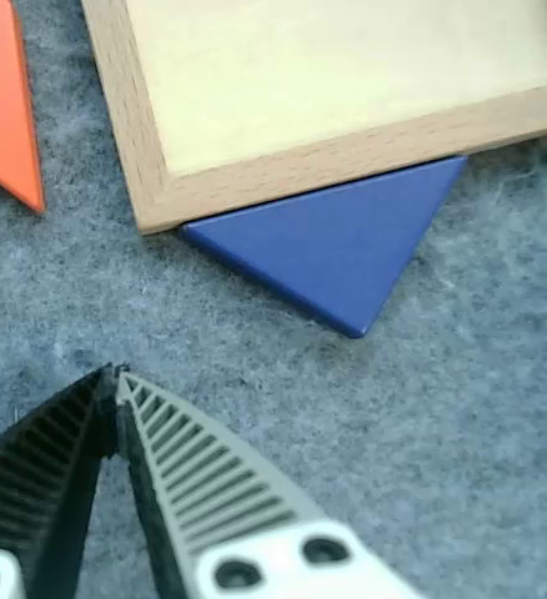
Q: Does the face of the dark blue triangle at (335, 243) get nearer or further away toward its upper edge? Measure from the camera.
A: Further away
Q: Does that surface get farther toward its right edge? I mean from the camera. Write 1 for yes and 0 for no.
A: 1
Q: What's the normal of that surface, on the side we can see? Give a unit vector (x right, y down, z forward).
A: [0.19, -0.08, -0.98]
